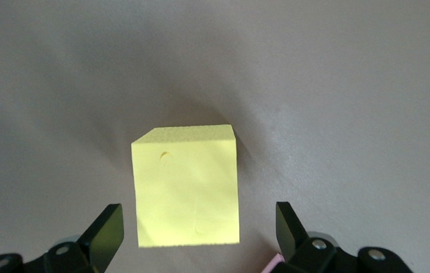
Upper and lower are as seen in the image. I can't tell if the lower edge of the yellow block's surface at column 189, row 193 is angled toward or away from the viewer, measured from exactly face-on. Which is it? Away
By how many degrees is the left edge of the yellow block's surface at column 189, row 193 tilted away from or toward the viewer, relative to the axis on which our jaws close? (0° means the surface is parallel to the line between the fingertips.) Away by 1 degree
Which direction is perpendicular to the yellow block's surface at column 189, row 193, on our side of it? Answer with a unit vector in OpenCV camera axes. [-0.01, 0.20, -0.98]
